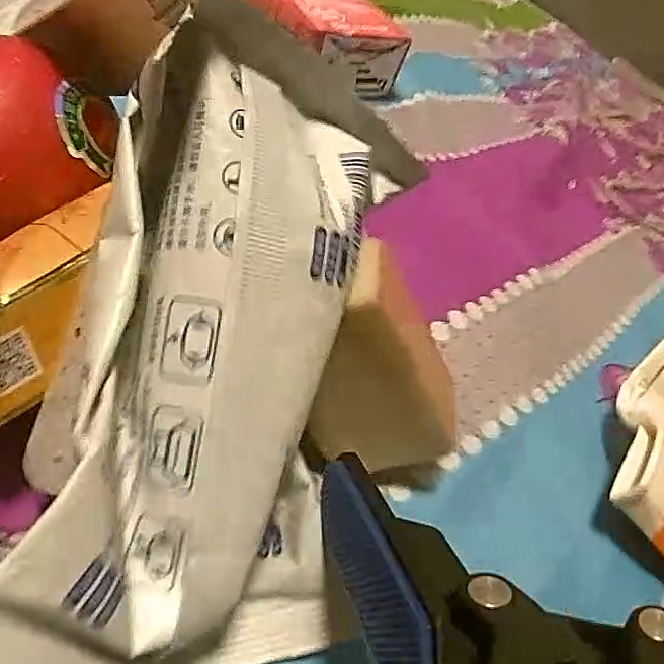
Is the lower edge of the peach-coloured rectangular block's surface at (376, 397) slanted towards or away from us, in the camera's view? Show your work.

Normal (right, down, forward): x=0.19, y=0.52, z=-0.83
Result: Away.

